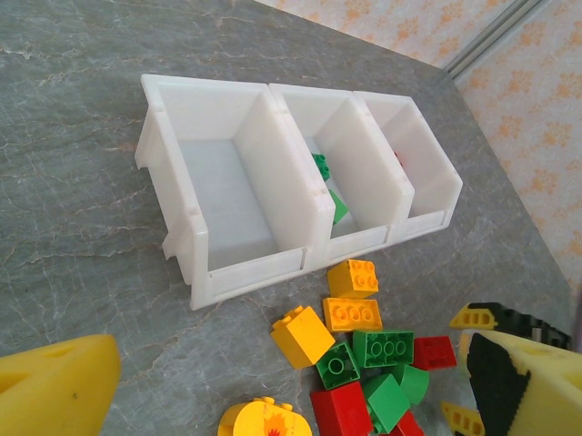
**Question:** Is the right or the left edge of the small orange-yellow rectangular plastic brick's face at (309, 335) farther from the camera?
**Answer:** right

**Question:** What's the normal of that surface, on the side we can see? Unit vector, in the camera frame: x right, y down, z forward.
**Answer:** [0.47, -0.45, -0.76]

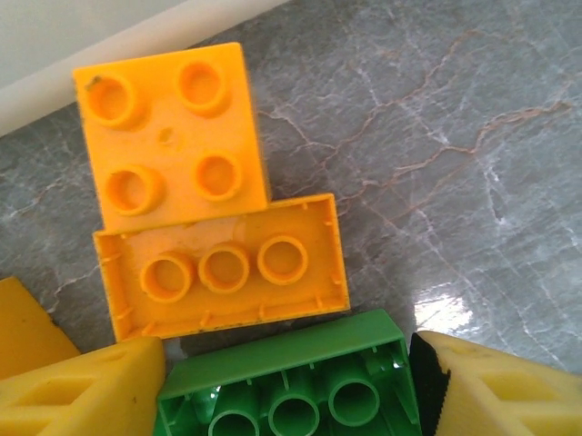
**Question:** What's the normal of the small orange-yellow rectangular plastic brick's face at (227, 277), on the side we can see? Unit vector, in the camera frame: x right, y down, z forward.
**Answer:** [0.01, 0.05, -1.00]

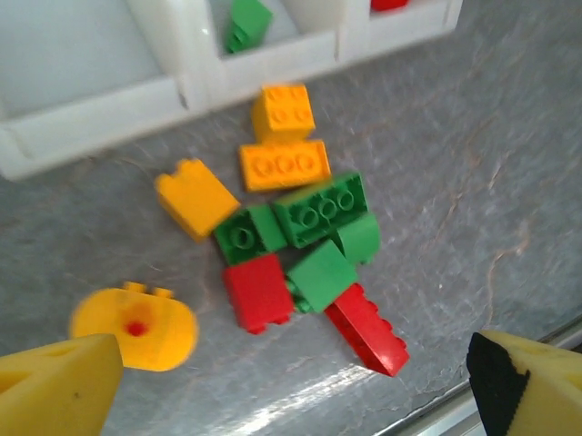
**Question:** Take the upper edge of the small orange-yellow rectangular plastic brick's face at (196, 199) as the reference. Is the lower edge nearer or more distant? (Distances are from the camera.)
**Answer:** nearer

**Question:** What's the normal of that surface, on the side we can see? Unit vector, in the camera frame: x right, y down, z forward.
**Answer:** [0.29, -0.21, -0.93]

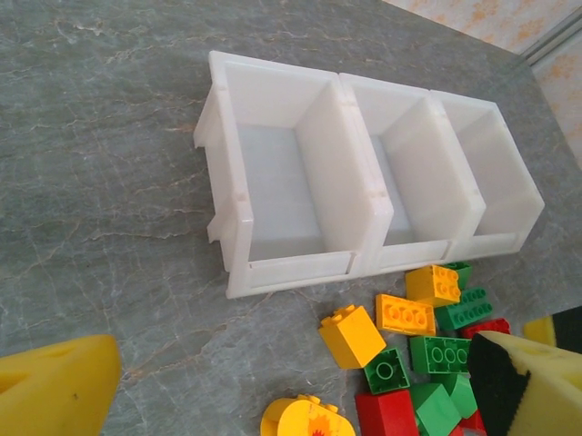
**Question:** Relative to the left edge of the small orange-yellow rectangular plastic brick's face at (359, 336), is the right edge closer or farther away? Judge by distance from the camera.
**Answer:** farther away

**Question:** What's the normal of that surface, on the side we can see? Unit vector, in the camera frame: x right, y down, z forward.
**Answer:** [0.41, -0.39, -0.82]

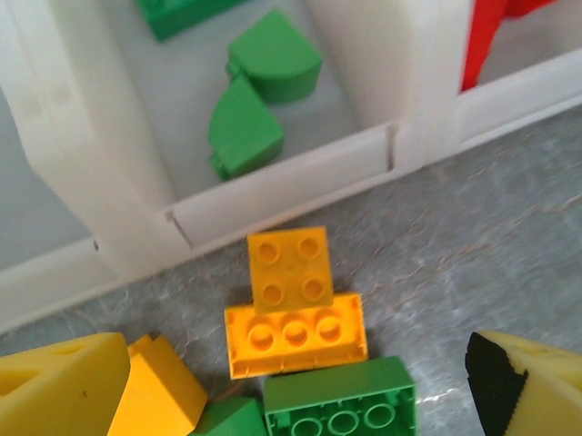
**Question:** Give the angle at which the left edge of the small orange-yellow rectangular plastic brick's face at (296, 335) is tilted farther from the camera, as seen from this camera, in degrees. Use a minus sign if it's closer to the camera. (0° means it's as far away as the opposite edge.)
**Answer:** -5

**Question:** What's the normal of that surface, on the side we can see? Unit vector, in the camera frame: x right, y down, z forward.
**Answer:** [0.06, -0.12, -0.99]

